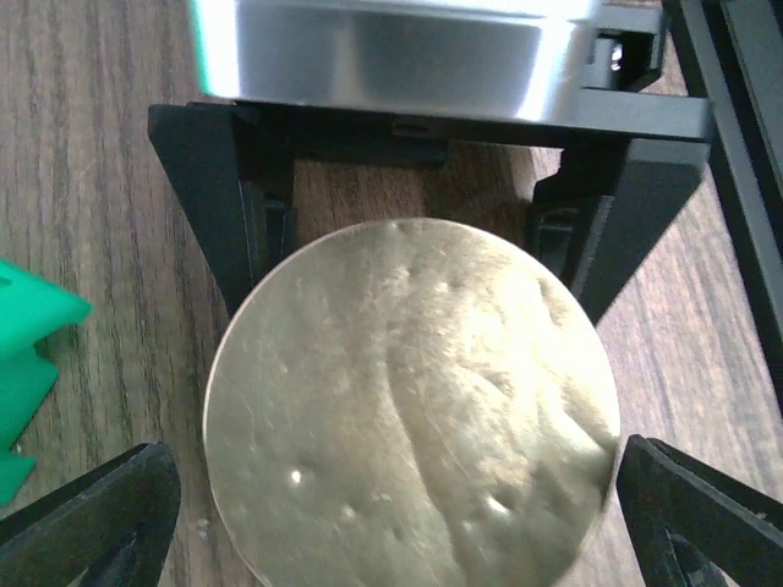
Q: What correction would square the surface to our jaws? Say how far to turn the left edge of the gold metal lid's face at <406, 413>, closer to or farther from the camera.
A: Turn it 3 degrees farther from the camera
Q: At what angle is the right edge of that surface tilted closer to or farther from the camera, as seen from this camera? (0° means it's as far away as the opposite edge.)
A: 4 degrees farther from the camera
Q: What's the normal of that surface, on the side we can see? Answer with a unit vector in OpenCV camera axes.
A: (0.04, -0.20, -0.98)
